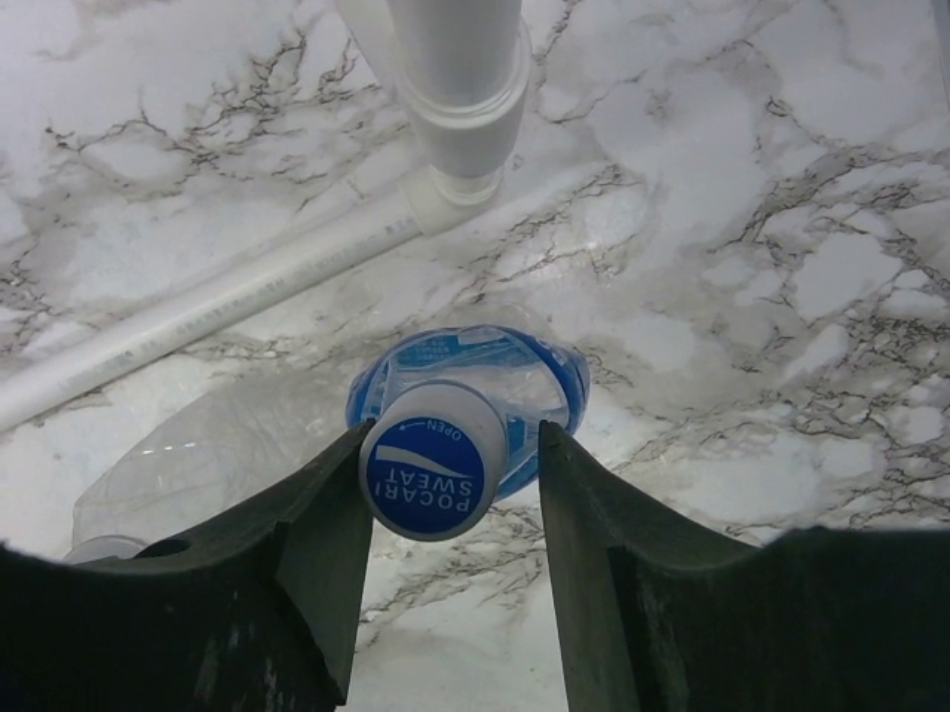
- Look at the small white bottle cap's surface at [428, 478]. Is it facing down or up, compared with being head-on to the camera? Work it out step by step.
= Normal (right, down, forward): [0.02, 0.09, -1.00]
Result: Down
